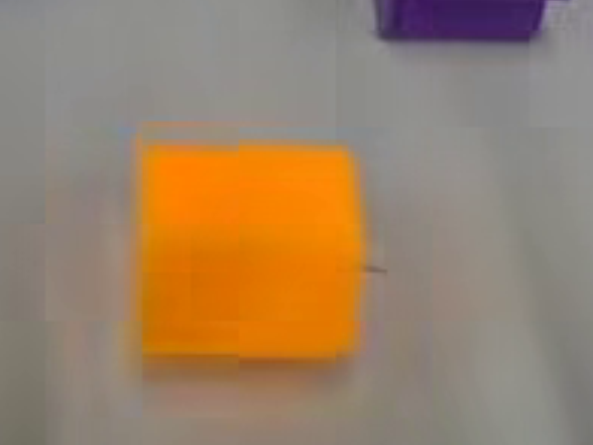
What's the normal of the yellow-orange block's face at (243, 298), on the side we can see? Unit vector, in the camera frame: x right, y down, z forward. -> [0.09, 0.68, -0.73]
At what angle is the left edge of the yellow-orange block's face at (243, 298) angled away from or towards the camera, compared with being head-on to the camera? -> towards by 4°
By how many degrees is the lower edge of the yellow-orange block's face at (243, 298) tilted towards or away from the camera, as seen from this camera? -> away by 46°
